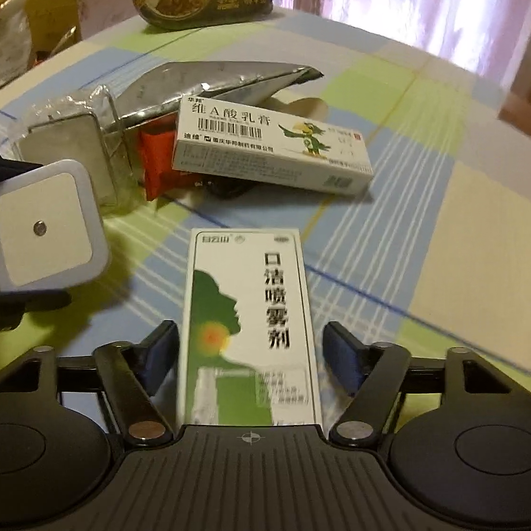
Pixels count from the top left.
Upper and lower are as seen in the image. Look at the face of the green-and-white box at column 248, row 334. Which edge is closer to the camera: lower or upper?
lower

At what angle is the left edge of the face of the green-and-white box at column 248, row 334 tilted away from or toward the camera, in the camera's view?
0 degrees

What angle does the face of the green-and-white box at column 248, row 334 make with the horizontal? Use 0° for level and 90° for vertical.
3 degrees

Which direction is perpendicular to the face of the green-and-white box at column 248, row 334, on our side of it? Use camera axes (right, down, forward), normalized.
x=0.03, y=-0.57, z=-0.82

